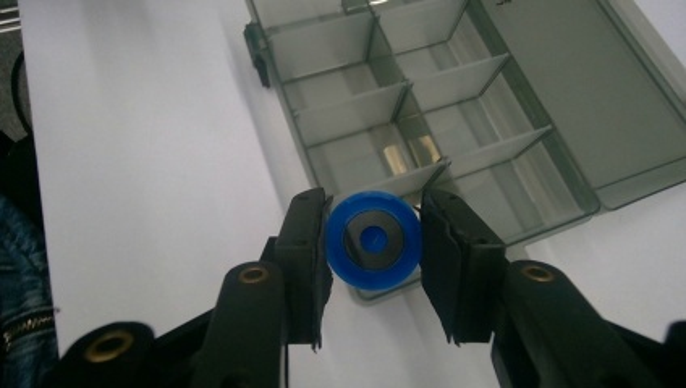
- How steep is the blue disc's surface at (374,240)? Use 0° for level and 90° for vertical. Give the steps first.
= Normal (right, down, forward): x=0.03, y=0.06, z=-1.00
Up: x=0.06, y=-0.30, z=-0.95
Result: 21 deg
